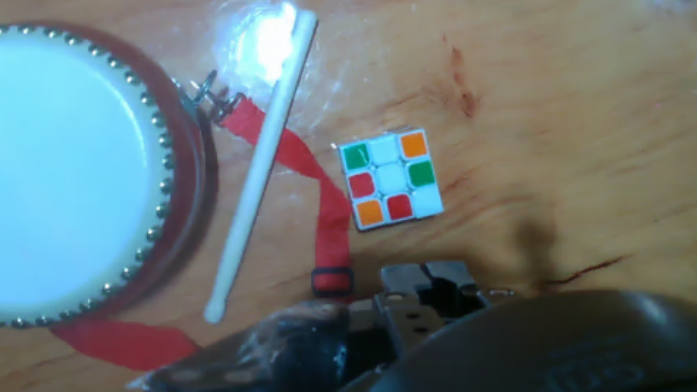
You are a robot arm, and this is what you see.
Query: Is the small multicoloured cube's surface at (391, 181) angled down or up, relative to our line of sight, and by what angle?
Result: down by 1 degree
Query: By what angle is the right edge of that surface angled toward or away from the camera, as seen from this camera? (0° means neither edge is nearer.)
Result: away by 8 degrees
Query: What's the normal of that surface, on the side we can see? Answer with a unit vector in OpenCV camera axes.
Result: [0.07, 0.04, -1.00]
